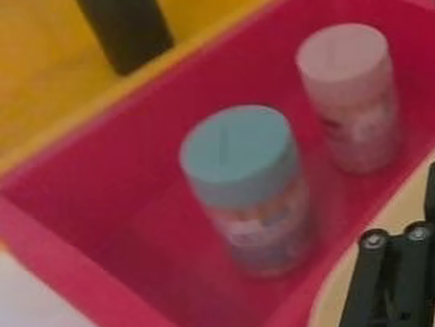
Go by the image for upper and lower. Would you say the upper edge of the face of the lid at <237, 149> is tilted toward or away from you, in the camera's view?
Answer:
away
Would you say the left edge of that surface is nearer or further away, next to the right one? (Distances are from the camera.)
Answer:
further away
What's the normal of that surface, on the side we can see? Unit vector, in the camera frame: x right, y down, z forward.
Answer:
[-0.33, -0.62, -0.71]
